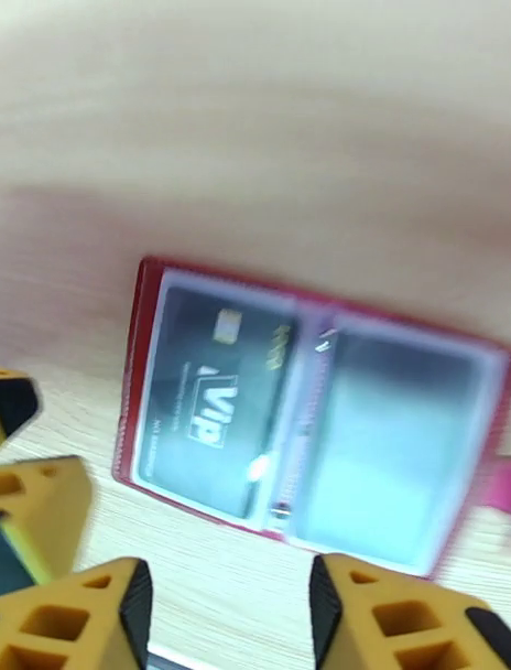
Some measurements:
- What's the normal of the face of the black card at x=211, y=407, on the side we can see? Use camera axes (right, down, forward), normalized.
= (-0.30, 0.10, -0.95)
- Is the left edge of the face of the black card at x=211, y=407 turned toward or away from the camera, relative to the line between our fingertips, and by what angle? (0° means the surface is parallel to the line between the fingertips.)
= Away by 21°
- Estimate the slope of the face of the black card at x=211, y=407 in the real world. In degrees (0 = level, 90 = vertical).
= 2°
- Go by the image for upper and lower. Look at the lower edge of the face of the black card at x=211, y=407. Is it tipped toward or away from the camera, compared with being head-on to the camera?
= Away
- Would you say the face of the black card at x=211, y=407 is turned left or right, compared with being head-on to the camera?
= Left
